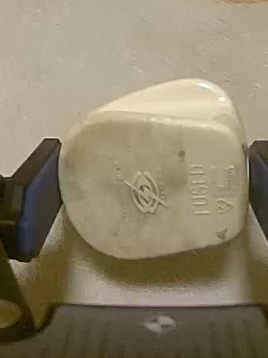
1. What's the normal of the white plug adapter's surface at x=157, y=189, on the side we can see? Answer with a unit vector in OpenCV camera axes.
(-0.18, 0.40, -0.90)
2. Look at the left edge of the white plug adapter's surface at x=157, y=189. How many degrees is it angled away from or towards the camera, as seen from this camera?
away by 9 degrees
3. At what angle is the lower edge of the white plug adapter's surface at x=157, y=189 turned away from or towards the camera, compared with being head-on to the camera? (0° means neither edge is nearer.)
away by 25 degrees
